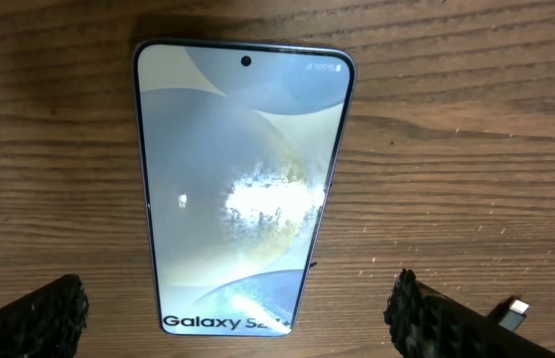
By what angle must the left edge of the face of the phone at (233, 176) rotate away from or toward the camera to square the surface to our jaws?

Turn it away from the camera by 3°.

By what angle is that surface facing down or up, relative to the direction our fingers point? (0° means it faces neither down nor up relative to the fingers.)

Down by 5°.

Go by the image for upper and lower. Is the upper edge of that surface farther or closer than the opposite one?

Closer.

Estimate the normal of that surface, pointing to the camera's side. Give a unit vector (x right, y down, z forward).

(0.13, 0.52, -0.84)

